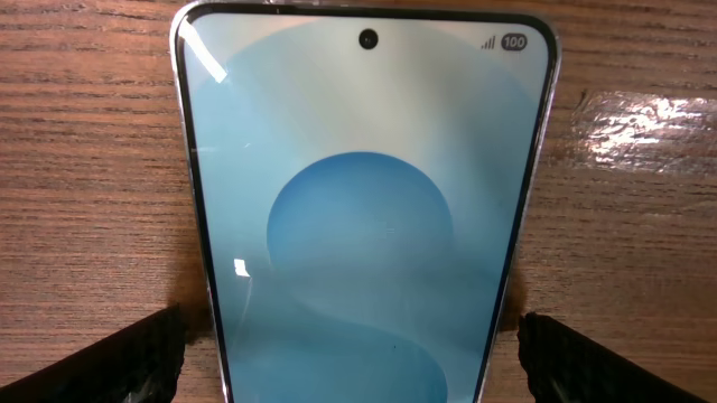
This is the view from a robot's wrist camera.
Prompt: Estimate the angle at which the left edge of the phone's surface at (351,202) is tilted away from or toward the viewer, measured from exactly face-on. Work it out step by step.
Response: Normal (right, down, forward): (0.05, 0.37, -0.93)
Result: 2 deg toward the viewer

